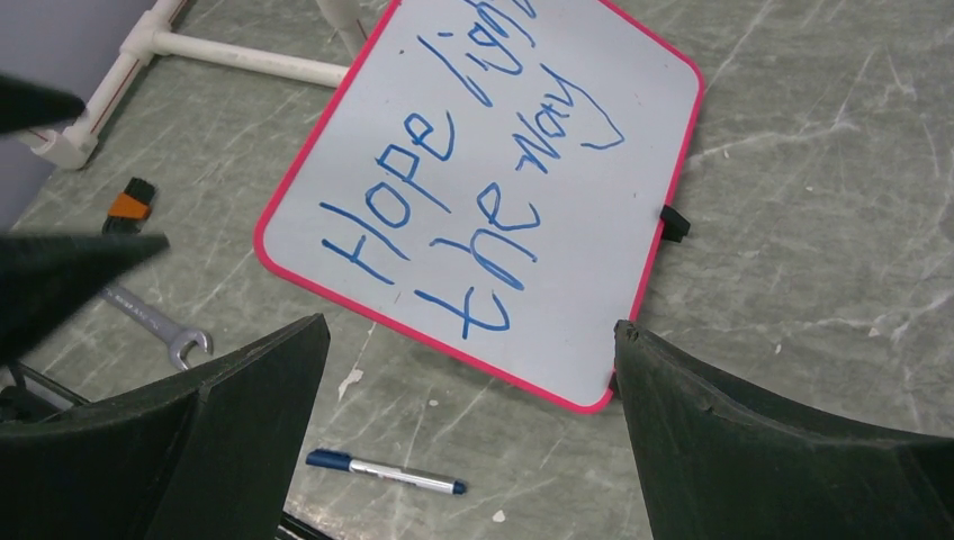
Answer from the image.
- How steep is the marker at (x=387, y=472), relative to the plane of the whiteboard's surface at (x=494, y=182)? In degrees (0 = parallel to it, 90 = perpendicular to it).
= 31°
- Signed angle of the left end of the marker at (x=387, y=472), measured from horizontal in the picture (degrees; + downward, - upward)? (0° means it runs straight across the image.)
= -12
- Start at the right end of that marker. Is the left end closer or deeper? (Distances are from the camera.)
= Deeper
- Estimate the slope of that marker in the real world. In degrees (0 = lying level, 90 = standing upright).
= 1°
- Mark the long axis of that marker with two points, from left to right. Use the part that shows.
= (x=307, y=454) and (x=466, y=489)
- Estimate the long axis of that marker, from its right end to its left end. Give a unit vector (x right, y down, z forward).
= [-0.97, -0.11, 0.23]
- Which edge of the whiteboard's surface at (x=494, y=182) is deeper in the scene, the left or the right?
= Right
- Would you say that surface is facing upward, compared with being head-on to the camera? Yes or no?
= Yes
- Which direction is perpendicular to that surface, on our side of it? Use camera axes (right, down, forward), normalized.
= [0.33, -0.17, -0.93]
